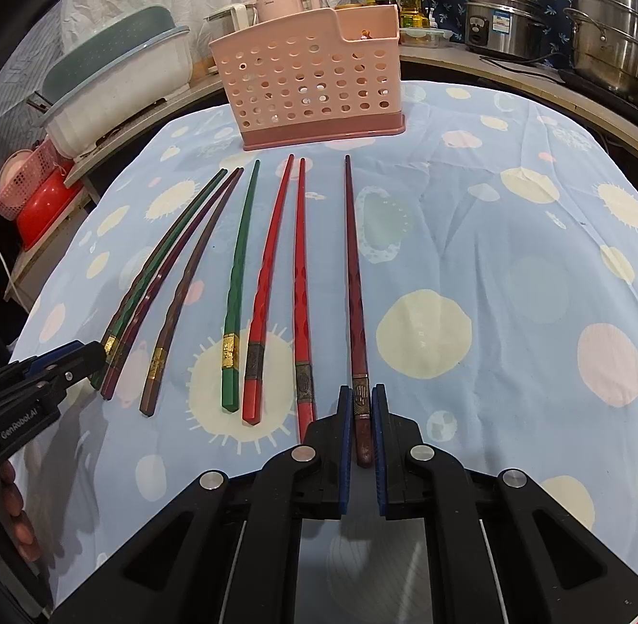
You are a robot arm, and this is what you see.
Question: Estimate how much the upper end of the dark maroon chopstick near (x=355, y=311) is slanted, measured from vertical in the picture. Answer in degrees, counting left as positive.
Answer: 4

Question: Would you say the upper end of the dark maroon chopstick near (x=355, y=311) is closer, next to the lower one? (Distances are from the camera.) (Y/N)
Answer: N

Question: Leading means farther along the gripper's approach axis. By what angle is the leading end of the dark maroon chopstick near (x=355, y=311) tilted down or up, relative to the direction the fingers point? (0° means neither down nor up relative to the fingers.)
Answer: up by 43°

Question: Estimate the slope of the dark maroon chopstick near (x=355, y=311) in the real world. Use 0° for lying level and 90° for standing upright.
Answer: 1°

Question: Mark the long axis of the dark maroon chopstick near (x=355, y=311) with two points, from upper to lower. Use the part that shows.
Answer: (x=346, y=155) and (x=366, y=467)

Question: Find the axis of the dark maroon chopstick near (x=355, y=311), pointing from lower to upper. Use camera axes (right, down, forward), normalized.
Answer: (0.02, -0.82, 0.57)

